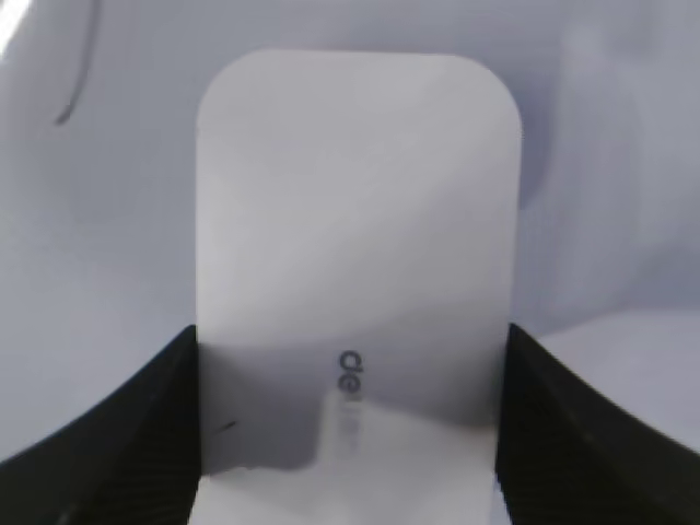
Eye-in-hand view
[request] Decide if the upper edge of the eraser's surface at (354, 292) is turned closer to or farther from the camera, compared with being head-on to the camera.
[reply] Closer
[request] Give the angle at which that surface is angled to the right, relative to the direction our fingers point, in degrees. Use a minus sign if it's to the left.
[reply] -2
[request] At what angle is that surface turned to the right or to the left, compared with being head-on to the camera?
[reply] 0 degrees
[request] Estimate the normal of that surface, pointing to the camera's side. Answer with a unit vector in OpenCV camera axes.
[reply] (-0.01, 0.22, -0.97)
